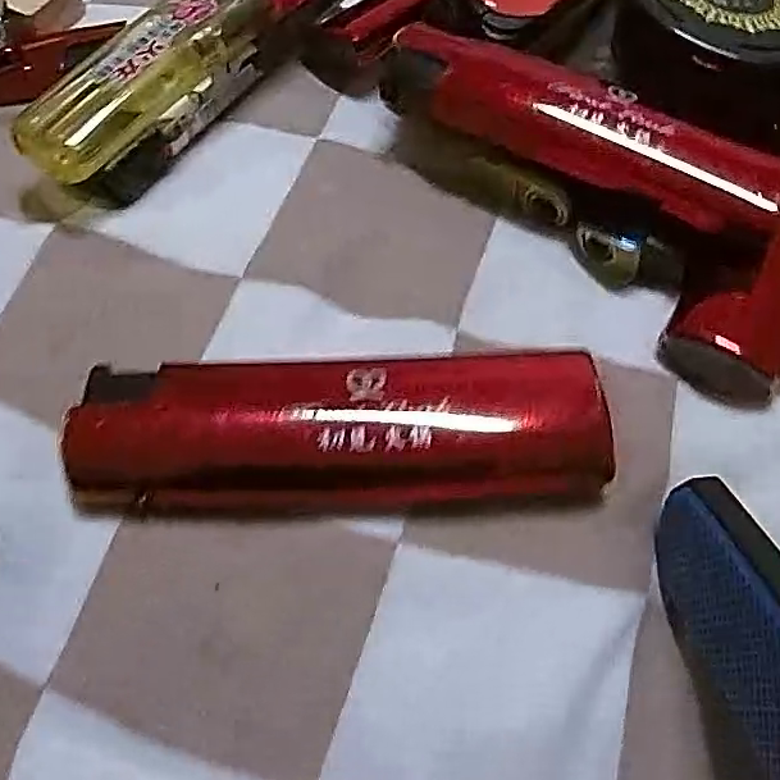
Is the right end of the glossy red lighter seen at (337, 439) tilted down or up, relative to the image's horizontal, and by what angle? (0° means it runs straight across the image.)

Up by 2°

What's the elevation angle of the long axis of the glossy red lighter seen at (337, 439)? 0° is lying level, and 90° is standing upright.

0°

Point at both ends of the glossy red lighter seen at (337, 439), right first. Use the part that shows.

(612, 424) and (61, 439)

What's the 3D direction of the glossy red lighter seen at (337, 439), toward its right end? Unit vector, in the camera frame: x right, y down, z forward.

[1.00, -0.04, 0.03]

